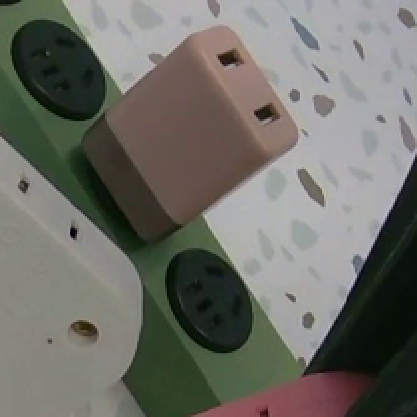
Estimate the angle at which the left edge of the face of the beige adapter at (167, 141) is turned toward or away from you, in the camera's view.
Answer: Away from me by 25 degrees.
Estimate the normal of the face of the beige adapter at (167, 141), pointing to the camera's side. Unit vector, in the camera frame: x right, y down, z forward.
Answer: x=-0.38, y=0.24, z=-0.89
